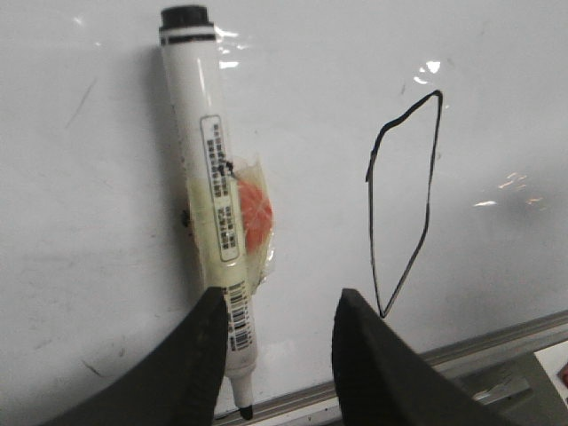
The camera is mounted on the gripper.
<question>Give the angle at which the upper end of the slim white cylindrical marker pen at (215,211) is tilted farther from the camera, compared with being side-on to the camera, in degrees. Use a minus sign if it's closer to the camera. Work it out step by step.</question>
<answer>Ends: upper (177,7); lower (253,417)
Axis, lower to upper (right, down, forward): [-0.13, -0.93, -0.35]
Result: -23</answer>
